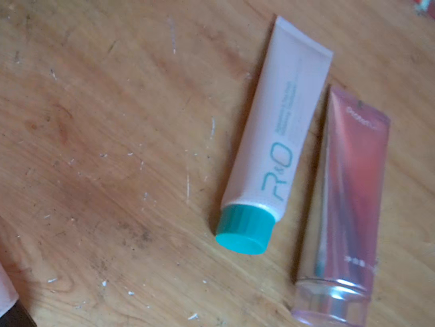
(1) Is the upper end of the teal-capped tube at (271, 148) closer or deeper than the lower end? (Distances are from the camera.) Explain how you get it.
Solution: Ends: upper (312, 12); lower (239, 253)
Axis, lower to upper (right, down, forward): (0.22, -0.76, 0.61)
Result: deeper
